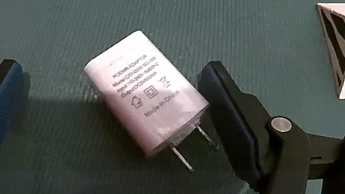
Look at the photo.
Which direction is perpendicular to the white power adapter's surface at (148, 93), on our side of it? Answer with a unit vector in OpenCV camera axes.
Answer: x=0.07, y=-0.25, z=-0.97
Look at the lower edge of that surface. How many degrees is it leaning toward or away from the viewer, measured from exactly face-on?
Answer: Toward by 15 degrees
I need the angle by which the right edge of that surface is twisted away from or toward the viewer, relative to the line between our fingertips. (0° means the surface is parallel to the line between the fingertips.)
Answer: Toward by 8 degrees
